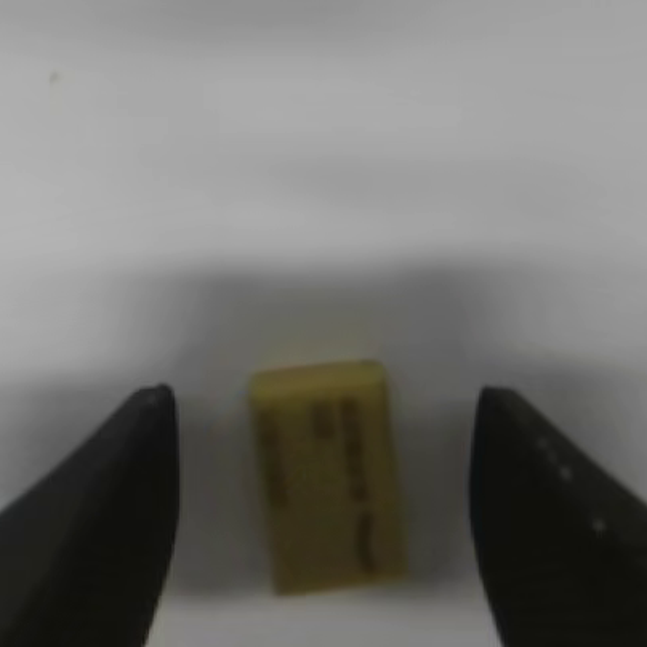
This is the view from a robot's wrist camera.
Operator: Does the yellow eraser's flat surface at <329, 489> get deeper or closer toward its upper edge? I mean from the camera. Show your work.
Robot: Normal (right, down, forward): x=0.08, y=0.17, z=-0.98
Result: Closer.
